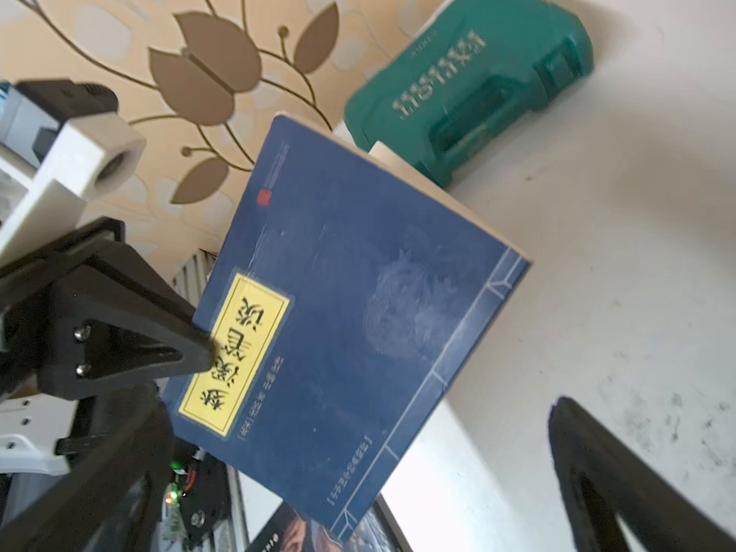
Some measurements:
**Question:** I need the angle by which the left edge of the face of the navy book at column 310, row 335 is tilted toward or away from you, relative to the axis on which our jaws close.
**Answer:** 10 deg away

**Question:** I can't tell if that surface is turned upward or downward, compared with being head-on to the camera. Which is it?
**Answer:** Down

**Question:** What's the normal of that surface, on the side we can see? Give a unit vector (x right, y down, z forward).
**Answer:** x=-0.14, y=0.33, z=-0.93

